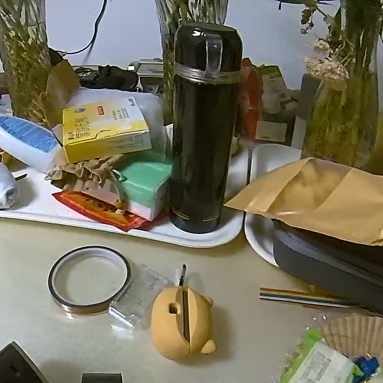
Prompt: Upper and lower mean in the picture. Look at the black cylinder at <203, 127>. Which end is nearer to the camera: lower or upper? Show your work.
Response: Ends: upper <211, 24>; lower <190, 232>
Axis, lower to upper (right, down, forward): [0.11, -0.80, -0.59]
Result: the upper end

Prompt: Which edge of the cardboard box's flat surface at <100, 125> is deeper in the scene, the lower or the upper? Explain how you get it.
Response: Normal (right, down, forward): [0.01, -0.78, -0.62]
Result: the upper edge

